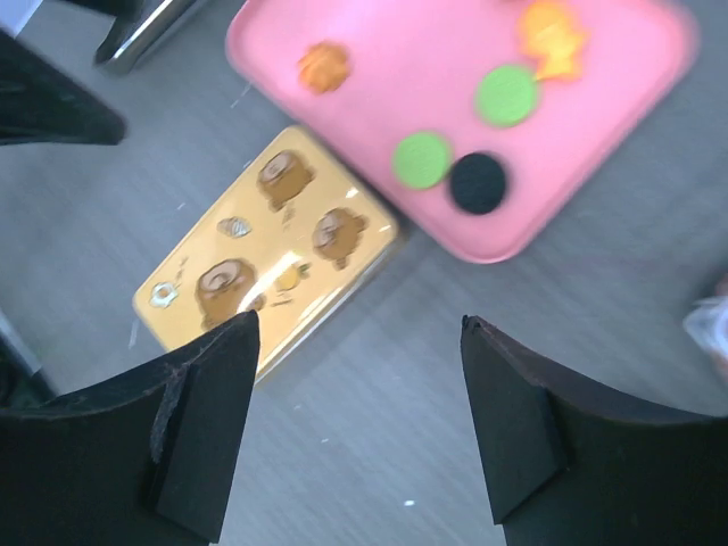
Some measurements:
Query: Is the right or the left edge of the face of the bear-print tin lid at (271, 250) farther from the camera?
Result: the left edge
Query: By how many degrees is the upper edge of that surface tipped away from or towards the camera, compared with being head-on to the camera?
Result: away from the camera by 5°
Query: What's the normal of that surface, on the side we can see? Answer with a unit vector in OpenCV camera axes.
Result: (-0.24, -0.04, -0.97)
